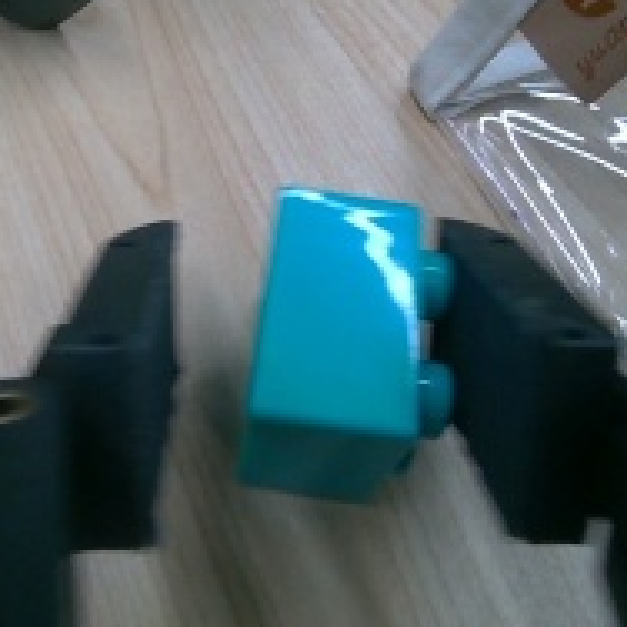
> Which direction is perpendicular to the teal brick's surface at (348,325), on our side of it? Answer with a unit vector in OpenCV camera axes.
[0.11, -0.45, -0.89]
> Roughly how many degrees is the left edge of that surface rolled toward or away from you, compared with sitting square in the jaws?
1 degree toward
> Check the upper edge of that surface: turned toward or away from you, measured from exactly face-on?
away
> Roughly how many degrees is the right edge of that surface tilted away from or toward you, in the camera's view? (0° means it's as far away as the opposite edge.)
10 degrees away
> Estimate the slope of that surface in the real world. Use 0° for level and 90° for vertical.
1 degree
